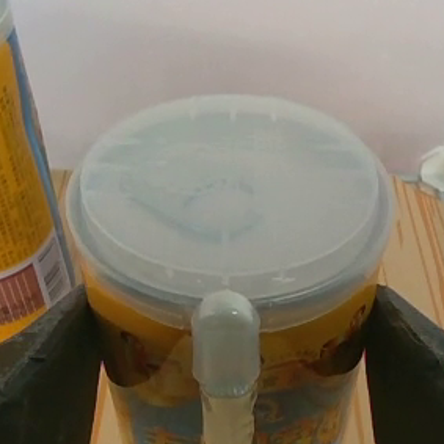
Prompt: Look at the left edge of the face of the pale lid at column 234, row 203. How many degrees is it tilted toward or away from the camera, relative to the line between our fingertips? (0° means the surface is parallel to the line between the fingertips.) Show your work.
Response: Normal (right, down, forward): (0.00, -0.66, -0.75)
Line between the fingertips: (1.00, 0.00, -0.02)
Result: Toward the camera by 1°.

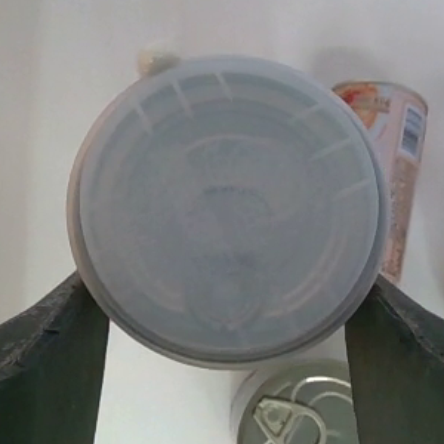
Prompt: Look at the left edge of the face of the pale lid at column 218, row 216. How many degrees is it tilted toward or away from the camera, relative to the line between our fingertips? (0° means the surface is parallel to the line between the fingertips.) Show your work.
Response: Normal (right, down, forward): (0.01, 0.00, -1.00)
Line between the fingertips: (1.00, 0.00, -0.01)
Result: Toward the camera by 1°.

